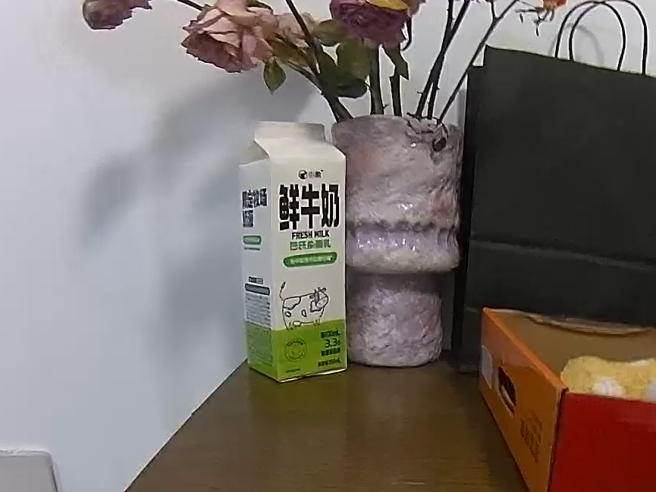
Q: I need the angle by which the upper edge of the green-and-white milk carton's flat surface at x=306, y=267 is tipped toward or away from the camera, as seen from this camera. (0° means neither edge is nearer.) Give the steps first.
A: Normal (right, down, forward): [0.49, 0.04, -0.87]
Result: toward by 4 deg
